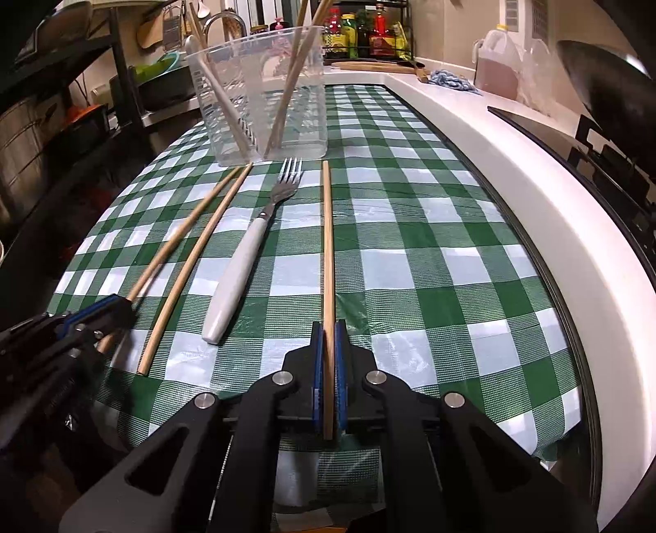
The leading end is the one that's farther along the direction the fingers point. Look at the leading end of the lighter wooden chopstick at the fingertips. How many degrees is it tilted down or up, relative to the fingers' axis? Up by 33 degrees.
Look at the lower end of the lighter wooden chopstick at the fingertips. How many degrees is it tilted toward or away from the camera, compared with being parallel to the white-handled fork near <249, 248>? 0 degrees.
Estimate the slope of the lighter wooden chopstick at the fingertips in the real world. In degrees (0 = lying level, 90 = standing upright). 2 degrees.
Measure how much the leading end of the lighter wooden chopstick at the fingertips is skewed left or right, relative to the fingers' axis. 0 degrees.
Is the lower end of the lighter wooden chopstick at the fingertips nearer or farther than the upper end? Nearer.
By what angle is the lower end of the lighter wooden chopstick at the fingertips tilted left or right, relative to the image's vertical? Right by 1 degree.
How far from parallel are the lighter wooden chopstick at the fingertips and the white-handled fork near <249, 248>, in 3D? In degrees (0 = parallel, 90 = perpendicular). 9 degrees.
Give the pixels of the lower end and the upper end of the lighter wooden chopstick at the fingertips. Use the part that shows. <330, 439> and <327, 160>
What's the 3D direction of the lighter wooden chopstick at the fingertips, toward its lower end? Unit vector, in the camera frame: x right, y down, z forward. (0.01, 0.74, -0.67)
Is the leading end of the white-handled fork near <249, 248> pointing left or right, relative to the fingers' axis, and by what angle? Right by 10 degrees.
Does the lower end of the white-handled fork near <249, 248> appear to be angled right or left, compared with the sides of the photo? Left.
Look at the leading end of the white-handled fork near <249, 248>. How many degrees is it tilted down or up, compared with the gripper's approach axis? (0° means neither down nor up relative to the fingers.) Up by 32 degrees.
